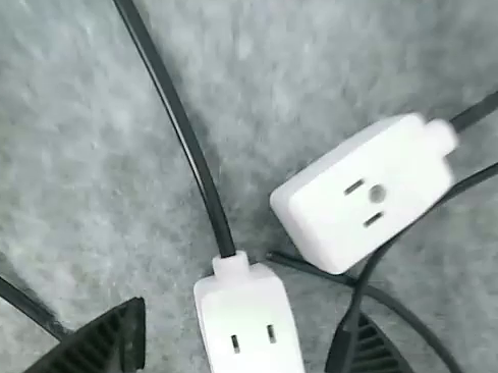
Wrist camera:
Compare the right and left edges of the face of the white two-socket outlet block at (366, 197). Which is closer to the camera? left
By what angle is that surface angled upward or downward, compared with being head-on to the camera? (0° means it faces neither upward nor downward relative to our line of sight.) down by 4°
